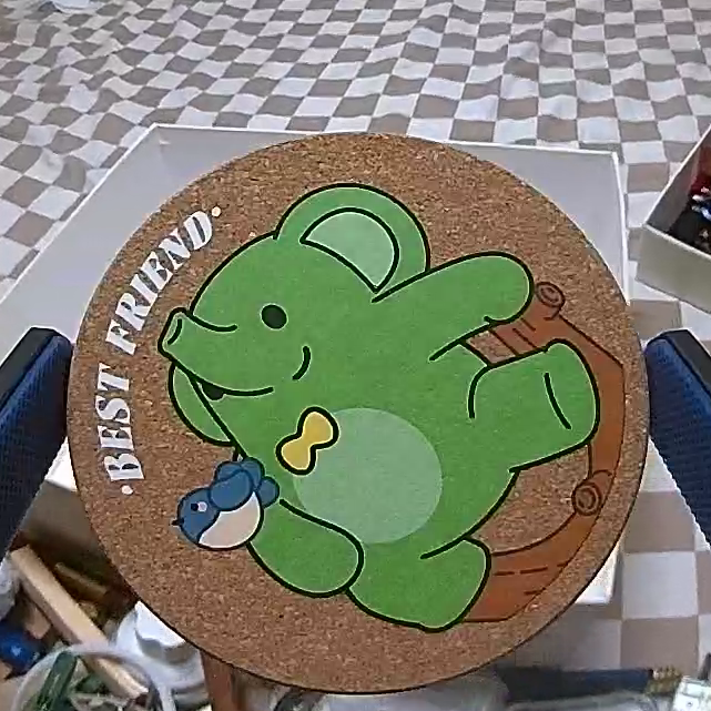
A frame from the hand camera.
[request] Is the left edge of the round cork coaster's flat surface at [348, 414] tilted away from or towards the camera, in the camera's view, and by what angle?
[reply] Away by 1°.
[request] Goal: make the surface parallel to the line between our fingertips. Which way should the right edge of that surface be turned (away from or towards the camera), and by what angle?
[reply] 0°.
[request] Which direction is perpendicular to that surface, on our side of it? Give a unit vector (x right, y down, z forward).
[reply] [-0.01, -0.16, -0.99]
